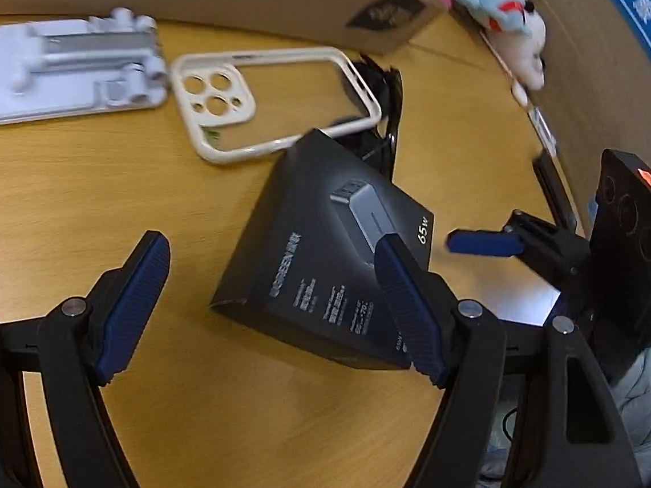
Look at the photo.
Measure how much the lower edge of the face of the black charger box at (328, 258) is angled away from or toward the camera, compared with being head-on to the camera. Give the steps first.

Normal (right, down, forward): (0.56, -0.26, -0.79)
Result: Toward by 16 degrees

